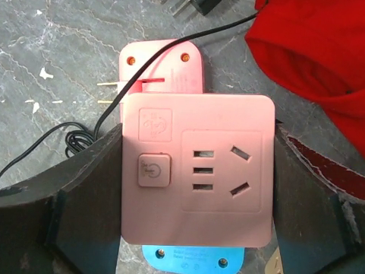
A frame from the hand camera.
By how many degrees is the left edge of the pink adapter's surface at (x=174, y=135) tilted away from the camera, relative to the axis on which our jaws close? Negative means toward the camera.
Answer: 1
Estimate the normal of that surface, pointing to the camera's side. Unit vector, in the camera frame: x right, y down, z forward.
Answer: [-0.07, 0.14, -0.99]
